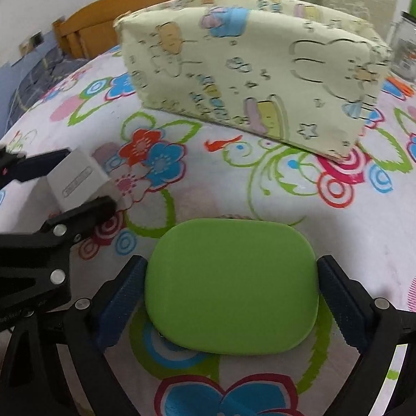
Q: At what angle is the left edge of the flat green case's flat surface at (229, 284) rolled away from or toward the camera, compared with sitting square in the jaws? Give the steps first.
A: Normal (right, down, forward): (-0.07, -0.48, -0.88)
Line between the fingertips: (0.99, 0.01, -0.11)
Result: Toward by 1 degree
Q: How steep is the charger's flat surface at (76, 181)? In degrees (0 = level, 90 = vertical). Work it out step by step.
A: Normal (right, down, forward): (0.03, -0.40, -0.92)
Up: (-0.10, -0.48, -0.87)
Result: 9 degrees
